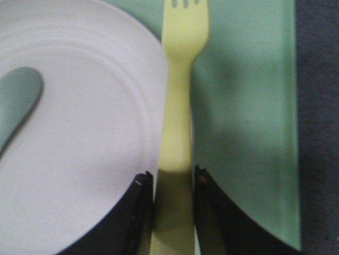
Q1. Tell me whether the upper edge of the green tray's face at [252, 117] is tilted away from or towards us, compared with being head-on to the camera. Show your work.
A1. Normal (right, down, forward): (-0.03, -0.12, -0.99)
Result: Away

